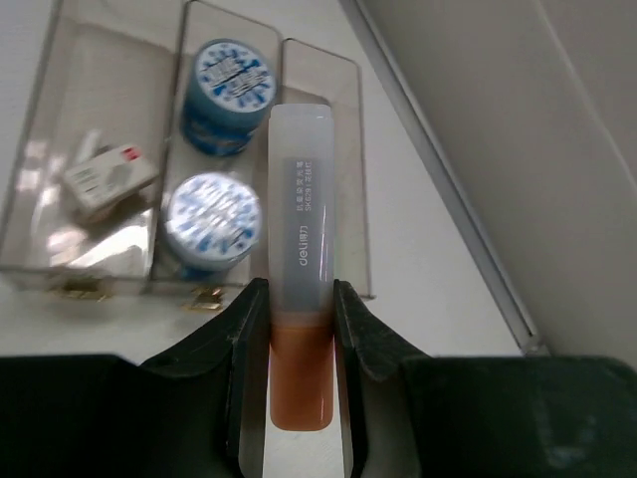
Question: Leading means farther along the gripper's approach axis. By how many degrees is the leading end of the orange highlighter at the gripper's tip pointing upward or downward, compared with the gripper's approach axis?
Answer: Up by 36 deg.

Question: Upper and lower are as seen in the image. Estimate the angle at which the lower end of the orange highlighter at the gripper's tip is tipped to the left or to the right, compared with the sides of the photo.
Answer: 0 deg.

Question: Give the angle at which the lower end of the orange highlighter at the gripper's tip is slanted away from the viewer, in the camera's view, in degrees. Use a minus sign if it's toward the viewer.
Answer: -1

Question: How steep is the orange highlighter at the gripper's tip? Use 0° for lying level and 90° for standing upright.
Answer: 12 deg.

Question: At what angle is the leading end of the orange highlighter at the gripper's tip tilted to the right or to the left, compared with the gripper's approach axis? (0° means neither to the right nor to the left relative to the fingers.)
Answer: 0 deg.

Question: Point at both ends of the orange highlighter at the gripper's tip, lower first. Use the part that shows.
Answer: x=302, y=431 and x=299, y=104

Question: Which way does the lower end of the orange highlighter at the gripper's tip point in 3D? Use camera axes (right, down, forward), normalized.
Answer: (0.01, 1.00, -0.08)

